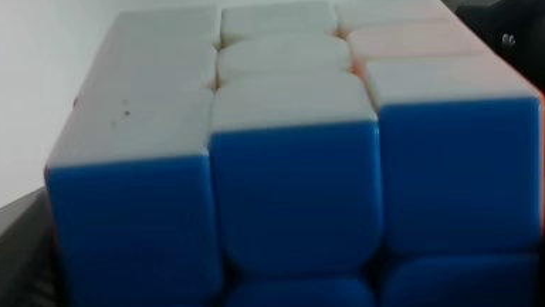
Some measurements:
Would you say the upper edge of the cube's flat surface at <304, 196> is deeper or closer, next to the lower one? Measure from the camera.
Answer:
closer
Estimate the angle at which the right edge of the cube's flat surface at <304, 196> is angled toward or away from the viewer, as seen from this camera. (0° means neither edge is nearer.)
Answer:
away by 4°
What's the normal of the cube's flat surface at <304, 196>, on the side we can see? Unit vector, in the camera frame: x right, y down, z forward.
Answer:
[0.03, 0.39, -0.92]
